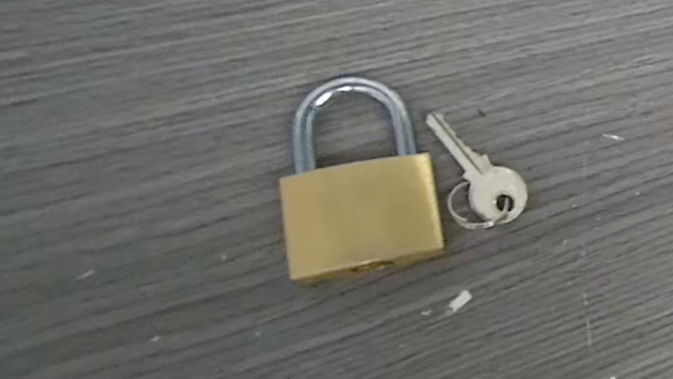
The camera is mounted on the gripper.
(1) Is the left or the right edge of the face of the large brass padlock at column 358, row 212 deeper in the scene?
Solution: the left edge
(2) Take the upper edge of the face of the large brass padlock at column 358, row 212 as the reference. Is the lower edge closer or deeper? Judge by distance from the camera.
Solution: closer
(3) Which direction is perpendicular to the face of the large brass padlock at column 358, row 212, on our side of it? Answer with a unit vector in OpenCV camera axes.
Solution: [-0.30, -0.22, -0.93]
